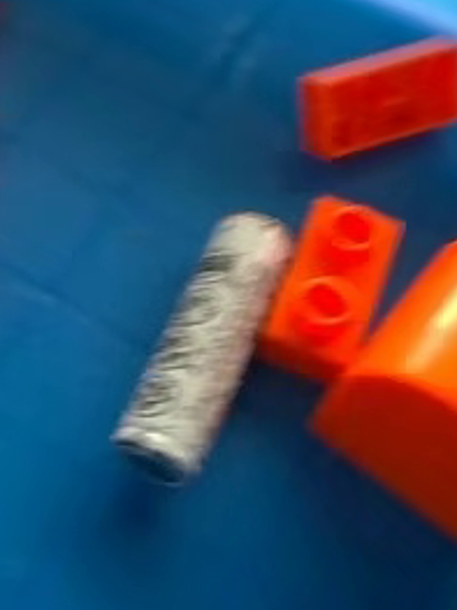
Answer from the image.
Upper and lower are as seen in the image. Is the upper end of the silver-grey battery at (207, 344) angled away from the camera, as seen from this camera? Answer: yes
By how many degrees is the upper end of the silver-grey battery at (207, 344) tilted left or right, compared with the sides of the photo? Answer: 23 degrees right
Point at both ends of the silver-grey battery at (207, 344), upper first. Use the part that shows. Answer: (263, 215) and (151, 475)
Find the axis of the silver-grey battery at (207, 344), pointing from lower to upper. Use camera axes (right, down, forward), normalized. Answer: x=0.34, y=-0.79, z=0.50
